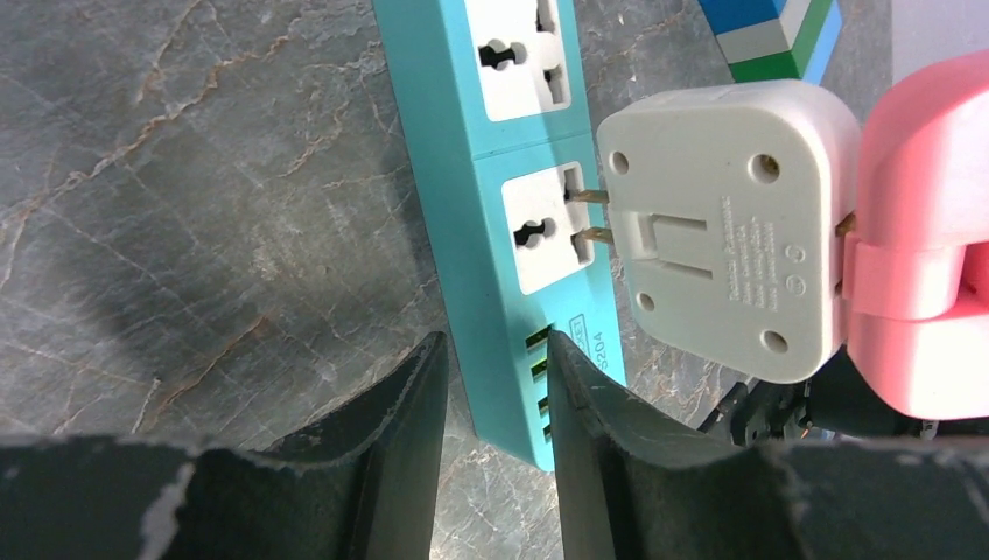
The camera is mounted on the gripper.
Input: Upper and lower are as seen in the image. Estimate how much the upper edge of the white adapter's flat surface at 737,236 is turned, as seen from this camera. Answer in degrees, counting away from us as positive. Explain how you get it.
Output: Normal (right, down, forward): (-0.76, 0.45, -0.47)
Result: -27
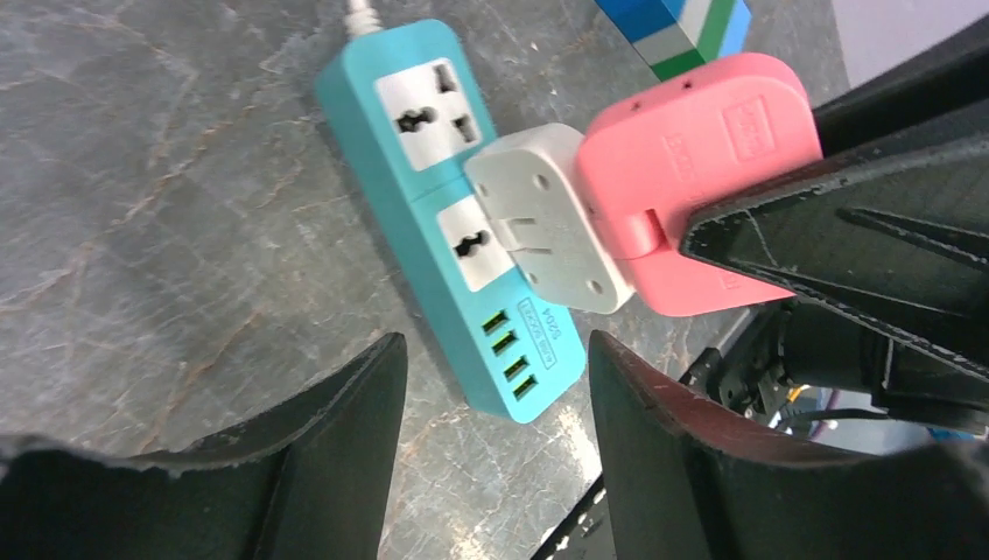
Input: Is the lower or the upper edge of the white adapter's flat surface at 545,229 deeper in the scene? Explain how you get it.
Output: Normal (right, down, forward): (-0.72, 0.57, -0.39)
Result: lower
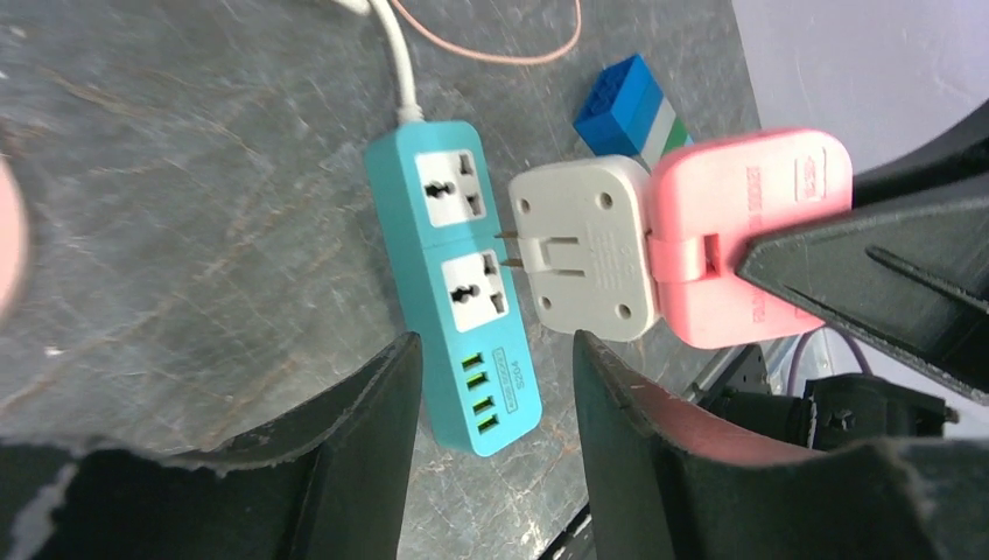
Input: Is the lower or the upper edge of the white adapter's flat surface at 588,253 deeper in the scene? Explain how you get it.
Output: Normal (right, down, forward): (-0.68, 0.34, -0.65)
Result: lower
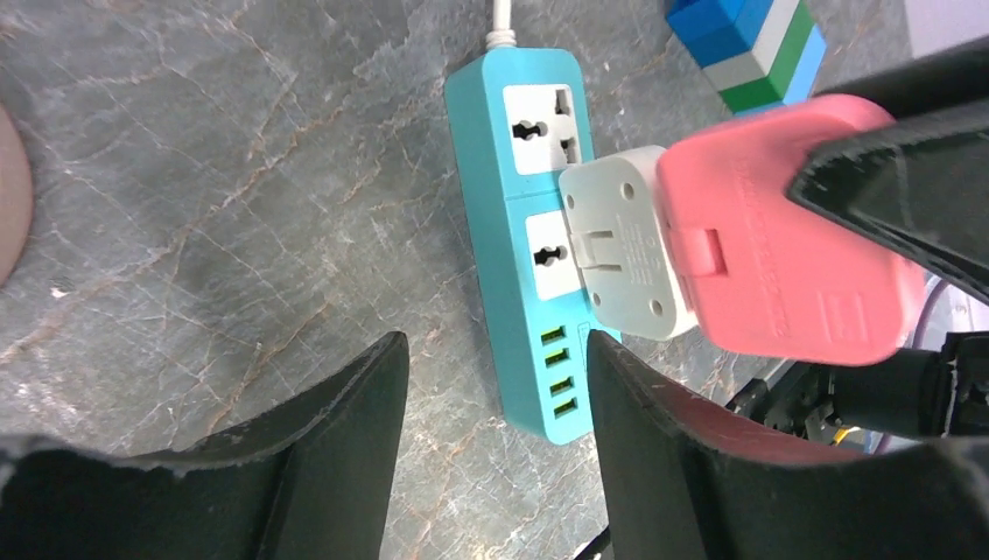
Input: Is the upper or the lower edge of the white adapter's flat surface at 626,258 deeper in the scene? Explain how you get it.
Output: Normal (right, down, forward): (-0.86, 0.35, -0.37)
Result: lower
